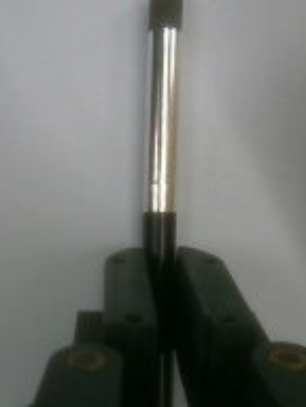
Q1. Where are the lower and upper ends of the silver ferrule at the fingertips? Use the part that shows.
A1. (161, 211) and (164, 28)

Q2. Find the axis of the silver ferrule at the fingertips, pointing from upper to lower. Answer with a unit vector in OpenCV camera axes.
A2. (-0.01, 1.00, -0.06)

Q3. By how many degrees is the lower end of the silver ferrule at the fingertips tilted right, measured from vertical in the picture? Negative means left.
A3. -1

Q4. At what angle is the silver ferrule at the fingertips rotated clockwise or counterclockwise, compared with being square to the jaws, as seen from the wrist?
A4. clockwise by 1°

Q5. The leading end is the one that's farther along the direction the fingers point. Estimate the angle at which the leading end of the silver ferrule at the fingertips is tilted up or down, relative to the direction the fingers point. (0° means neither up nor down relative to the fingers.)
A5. up by 75°

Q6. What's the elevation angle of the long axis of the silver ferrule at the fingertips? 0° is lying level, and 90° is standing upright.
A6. 0°

